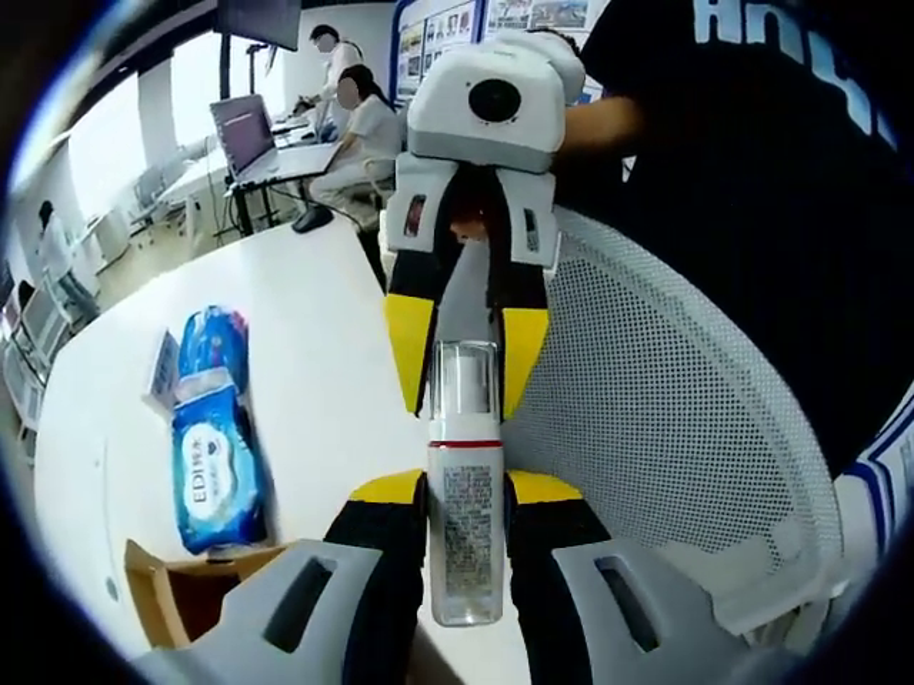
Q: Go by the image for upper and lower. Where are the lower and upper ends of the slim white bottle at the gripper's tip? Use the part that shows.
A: (467, 627) and (463, 338)
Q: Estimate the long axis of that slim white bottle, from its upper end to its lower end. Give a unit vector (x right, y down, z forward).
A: (0.00, 0.95, -0.30)
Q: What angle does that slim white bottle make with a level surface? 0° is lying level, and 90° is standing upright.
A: 24 degrees
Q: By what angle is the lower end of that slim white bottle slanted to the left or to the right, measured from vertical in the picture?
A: to the right by 1 degree
